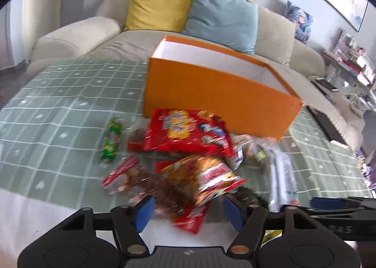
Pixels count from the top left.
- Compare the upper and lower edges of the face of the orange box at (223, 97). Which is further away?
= the lower edge
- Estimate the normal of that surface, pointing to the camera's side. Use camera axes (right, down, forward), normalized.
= [-0.01, 0.67, -0.75]
